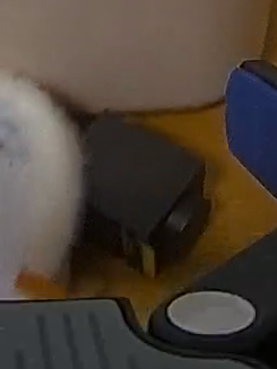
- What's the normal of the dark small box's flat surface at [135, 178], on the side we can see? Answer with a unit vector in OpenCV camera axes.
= (-0.02, -0.47, -0.88)
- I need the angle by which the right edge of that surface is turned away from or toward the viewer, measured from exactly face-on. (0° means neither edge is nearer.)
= 2 degrees toward the viewer.
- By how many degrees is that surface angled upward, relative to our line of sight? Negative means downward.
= 28
